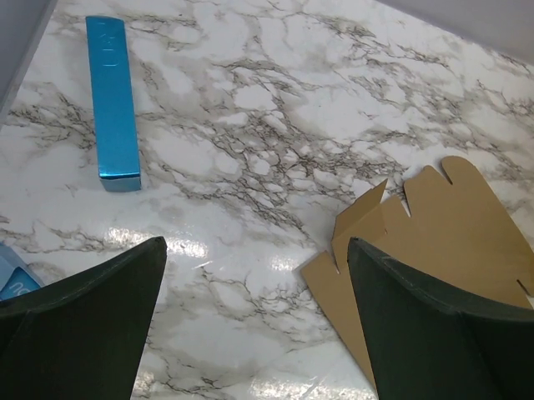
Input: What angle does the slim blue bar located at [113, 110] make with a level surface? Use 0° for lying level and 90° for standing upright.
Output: 0 deg.
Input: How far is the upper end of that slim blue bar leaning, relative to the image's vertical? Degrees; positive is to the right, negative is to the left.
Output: -6
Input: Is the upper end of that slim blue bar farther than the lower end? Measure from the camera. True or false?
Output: True.
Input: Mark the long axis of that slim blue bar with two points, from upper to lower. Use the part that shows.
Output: [104, 16] and [121, 192]
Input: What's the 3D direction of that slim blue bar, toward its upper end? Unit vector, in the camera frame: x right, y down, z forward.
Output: [-0.18, -0.97, 0.19]
